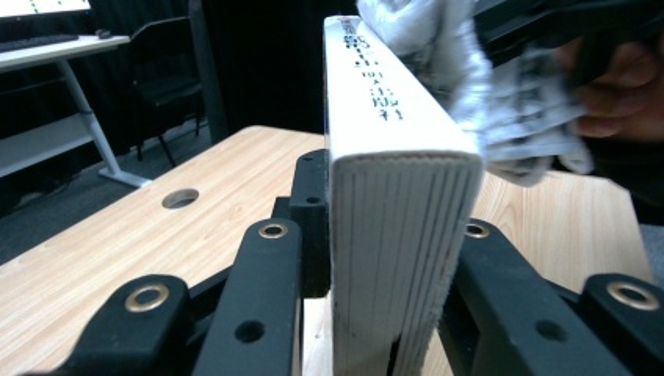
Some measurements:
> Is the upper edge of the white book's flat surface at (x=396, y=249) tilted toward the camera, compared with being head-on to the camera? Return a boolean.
true
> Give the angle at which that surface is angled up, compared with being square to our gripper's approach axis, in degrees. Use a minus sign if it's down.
-14
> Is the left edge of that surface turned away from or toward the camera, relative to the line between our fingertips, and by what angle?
0 degrees
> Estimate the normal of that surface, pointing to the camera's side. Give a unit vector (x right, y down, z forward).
[0.00, 0.52, -0.85]
